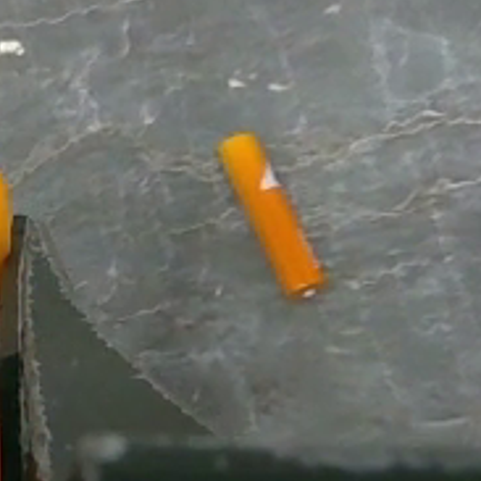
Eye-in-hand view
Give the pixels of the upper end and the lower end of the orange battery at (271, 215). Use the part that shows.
(232, 136) and (310, 295)
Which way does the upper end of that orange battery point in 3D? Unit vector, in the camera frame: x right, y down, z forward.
[-0.39, -0.86, 0.34]
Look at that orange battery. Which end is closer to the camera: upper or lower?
the lower end
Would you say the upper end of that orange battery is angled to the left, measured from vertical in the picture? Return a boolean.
true
